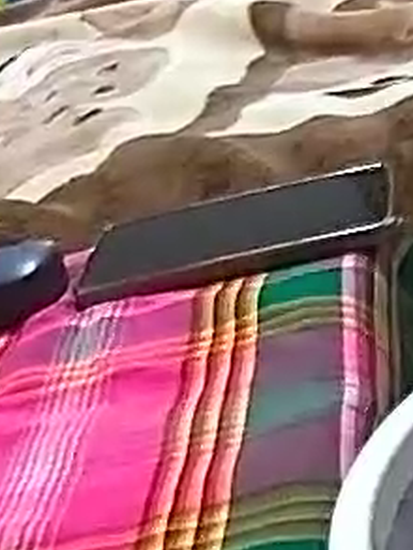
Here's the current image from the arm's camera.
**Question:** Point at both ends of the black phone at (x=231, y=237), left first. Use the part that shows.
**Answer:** (x=68, y=276) and (x=395, y=202)

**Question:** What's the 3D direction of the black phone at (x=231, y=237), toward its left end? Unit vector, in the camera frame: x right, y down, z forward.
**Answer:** (-0.95, 0.20, 0.25)

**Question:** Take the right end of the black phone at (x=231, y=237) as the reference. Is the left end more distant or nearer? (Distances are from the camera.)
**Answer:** More distant

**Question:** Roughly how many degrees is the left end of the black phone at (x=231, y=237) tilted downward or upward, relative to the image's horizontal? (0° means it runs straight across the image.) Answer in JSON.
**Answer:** {"direction": "down", "degrees": 13}

